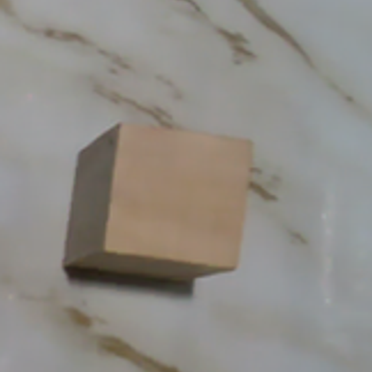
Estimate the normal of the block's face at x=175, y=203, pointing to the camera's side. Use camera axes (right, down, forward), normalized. [0.45, -0.15, -0.88]
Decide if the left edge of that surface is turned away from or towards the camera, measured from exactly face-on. Towards.
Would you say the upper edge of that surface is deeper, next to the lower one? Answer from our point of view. Yes.
